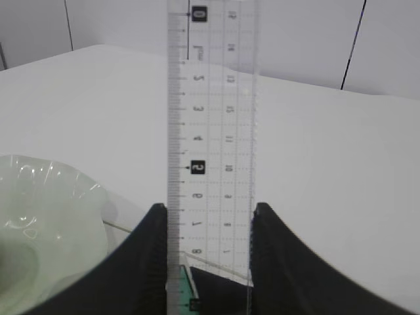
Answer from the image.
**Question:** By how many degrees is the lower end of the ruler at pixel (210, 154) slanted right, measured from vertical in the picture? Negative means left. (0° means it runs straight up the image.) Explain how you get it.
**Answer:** Ends: lower (211, 314); upper (209, 0)
Result: 0

